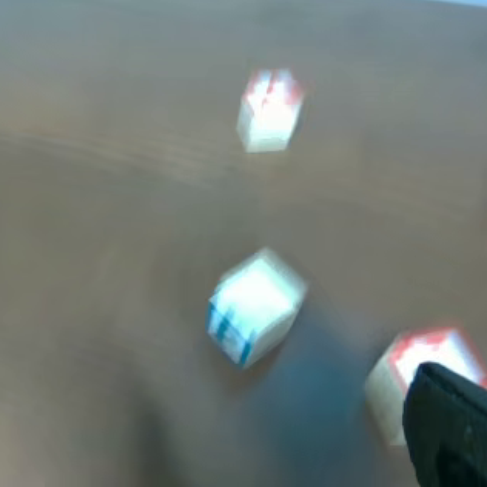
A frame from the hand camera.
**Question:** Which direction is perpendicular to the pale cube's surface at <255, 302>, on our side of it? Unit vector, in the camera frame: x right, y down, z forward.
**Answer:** (0.14, -0.60, -0.79)

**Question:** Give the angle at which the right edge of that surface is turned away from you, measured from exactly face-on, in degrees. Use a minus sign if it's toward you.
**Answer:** 11

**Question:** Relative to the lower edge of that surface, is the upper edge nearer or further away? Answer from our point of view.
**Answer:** Further away.

